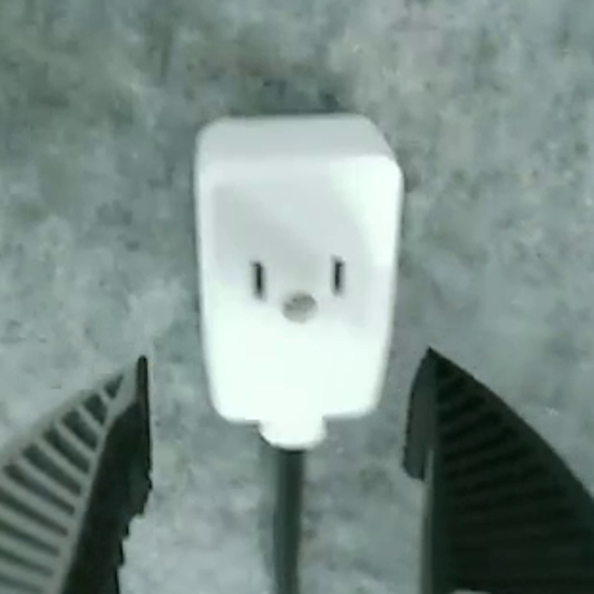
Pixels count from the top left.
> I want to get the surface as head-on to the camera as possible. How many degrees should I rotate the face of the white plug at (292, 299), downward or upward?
Turn it upward by 30 degrees.
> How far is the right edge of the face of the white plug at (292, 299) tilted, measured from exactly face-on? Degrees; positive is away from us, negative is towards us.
2
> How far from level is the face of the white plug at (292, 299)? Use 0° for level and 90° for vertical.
4 degrees.
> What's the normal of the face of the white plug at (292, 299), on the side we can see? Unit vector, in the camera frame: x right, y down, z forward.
[0.04, 0.50, -0.87]
